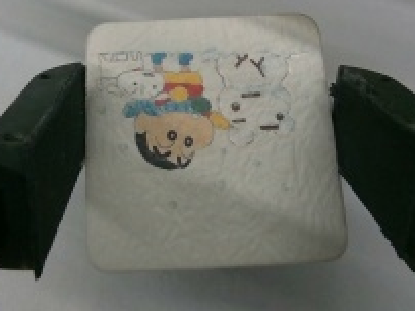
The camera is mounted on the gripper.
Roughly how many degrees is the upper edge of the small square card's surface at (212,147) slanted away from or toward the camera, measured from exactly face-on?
Away by 4°.
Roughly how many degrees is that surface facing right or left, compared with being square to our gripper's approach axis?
Left by 2°.
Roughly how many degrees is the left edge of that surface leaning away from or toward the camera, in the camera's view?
Toward by 4°.
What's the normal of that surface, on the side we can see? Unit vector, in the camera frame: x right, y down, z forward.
x=0.05, y=-0.05, z=-1.00
